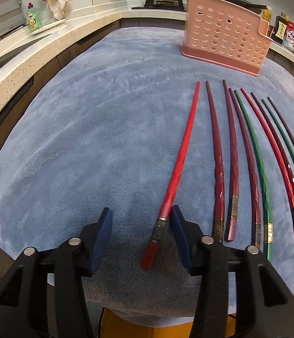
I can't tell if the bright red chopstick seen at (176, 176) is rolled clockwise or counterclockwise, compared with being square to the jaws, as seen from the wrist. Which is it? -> clockwise
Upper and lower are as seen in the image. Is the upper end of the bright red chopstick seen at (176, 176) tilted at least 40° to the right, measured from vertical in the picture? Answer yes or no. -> no
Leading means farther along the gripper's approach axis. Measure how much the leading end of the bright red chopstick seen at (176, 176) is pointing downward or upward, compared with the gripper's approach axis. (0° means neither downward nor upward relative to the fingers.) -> upward by 48°
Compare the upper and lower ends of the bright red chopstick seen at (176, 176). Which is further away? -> the upper end
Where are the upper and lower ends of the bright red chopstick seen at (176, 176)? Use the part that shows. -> (198, 81) and (144, 268)
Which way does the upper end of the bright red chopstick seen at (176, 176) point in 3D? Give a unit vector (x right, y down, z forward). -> (0.33, -0.84, 0.44)
